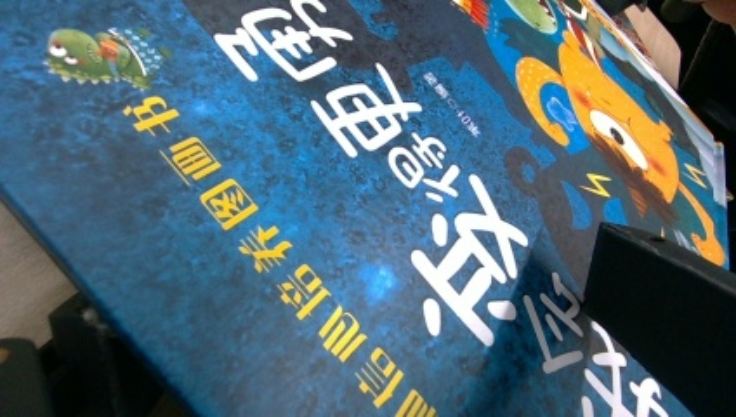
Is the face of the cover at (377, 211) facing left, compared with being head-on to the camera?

no

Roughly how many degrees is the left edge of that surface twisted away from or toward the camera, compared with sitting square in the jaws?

25° toward

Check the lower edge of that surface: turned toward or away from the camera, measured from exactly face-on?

toward

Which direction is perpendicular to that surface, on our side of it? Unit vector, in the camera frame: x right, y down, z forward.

x=0.43, y=-0.43, z=-0.80

